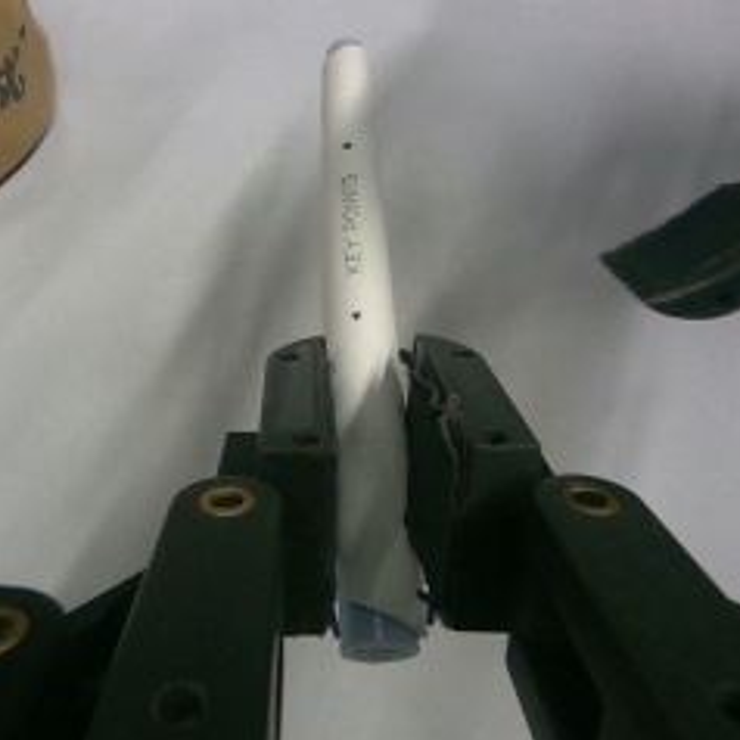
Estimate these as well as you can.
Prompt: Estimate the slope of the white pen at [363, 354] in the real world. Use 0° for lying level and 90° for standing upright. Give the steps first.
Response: Ends: upper [342, 41]; lower [383, 660]
Axis, lower to upper (right, down, forward): (-0.06, -0.85, 0.52)
Up: (0.20, -0.45, -0.87)
Result: 4 deg

